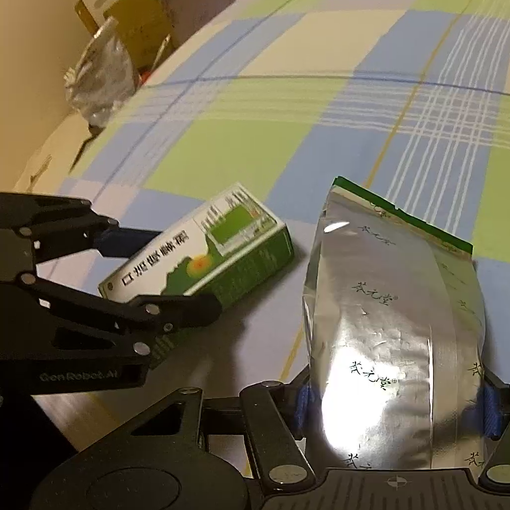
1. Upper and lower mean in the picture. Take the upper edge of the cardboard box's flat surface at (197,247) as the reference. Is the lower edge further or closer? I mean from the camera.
closer
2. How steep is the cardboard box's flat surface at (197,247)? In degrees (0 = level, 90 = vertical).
9 degrees
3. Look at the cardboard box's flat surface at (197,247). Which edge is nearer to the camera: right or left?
the right edge
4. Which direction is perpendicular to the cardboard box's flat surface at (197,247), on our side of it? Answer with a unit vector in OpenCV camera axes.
x=-0.26, y=-0.56, z=-0.78
